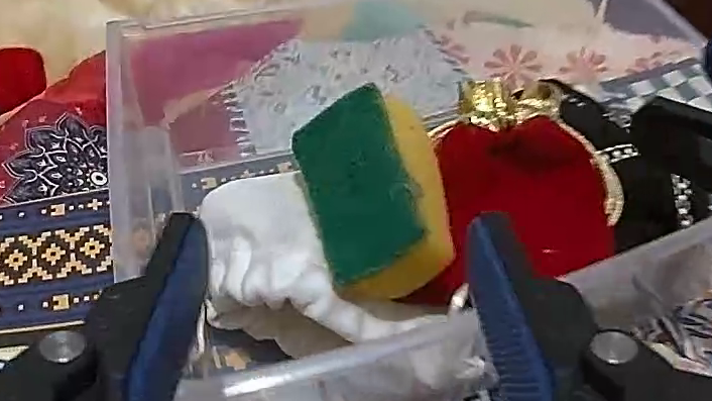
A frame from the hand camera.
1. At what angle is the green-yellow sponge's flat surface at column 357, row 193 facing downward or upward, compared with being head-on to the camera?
Up by 24 deg
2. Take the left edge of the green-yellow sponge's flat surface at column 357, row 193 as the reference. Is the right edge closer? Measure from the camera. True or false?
True
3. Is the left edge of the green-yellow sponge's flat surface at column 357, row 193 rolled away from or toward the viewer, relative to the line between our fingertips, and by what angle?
Away by 31 deg
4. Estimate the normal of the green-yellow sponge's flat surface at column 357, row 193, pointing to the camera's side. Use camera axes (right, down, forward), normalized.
x=-0.49, y=-0.34, z=-0.80
